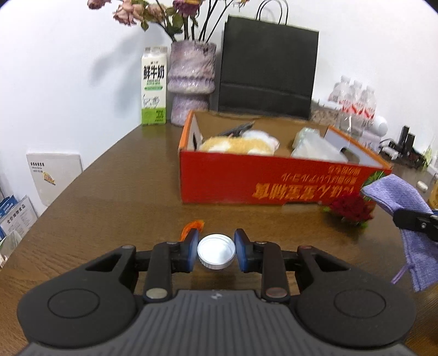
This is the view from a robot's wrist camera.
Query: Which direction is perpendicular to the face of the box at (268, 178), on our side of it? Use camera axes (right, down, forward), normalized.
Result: x=0.06, y=0.54, z=-0.84
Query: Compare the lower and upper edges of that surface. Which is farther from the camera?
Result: The lower edge.
